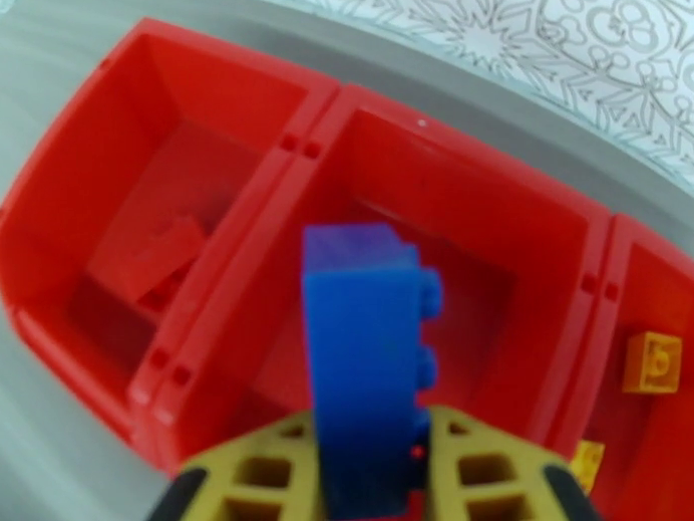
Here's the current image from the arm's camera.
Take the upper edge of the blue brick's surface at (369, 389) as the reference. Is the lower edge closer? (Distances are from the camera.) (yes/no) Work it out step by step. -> Normal (right, down, forward): (0.04, 0.25, -0.97)
Result: No.
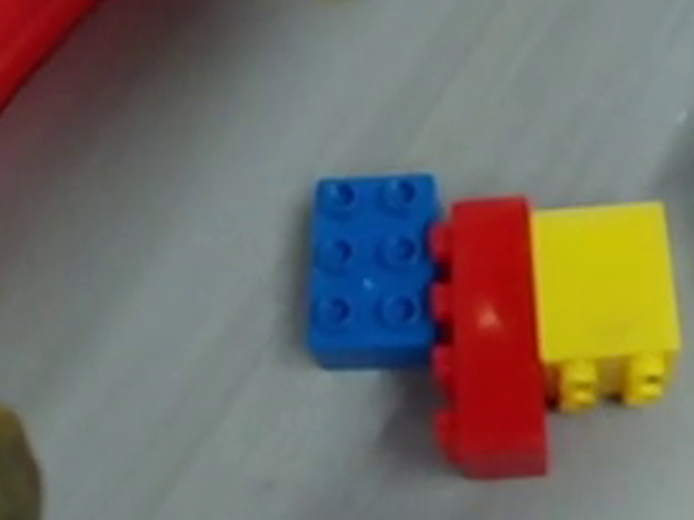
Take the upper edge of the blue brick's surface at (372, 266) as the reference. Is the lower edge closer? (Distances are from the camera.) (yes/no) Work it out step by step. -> Normal (right, down, forward): (-0.21, -0.39, -0.90)
Result: Yes.
